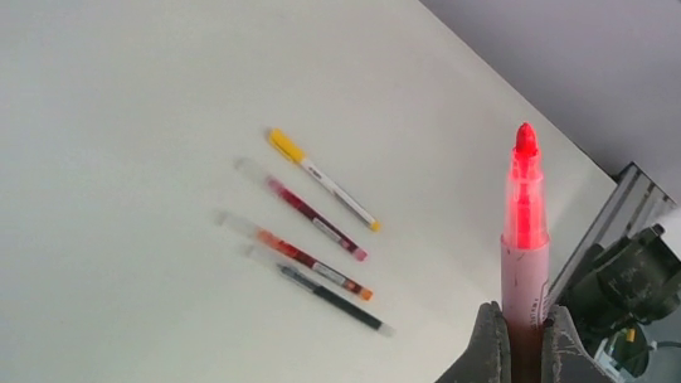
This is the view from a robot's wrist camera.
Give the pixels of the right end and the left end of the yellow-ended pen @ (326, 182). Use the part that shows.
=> (379, 228) and (269, 131)
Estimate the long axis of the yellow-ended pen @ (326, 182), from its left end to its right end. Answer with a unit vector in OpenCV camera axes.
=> (0.71, 0.66, -0.24)
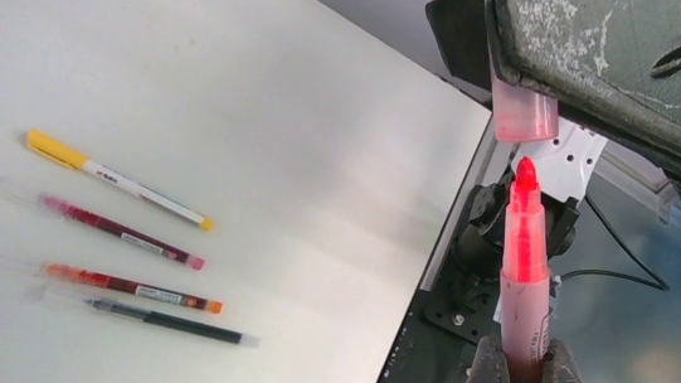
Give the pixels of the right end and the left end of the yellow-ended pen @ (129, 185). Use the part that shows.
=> (213, 225) and (25, 137)
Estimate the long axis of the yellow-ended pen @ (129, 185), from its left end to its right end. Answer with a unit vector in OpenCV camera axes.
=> (0.88, 0.46, -0.08)
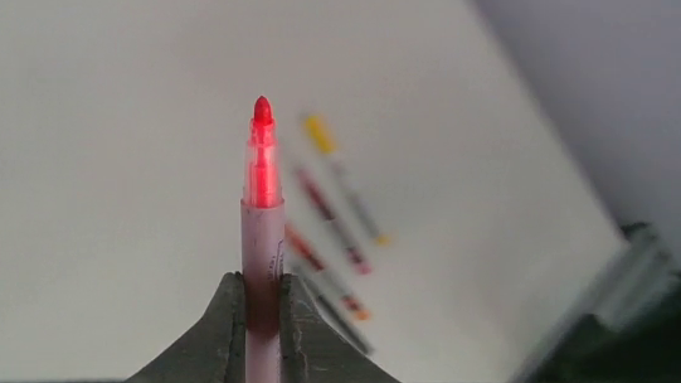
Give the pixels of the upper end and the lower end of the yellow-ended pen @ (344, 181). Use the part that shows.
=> (308, 115) and (380, 247)
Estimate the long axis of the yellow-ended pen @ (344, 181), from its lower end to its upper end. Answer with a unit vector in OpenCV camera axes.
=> (-0.47, -0.88, 0.06)
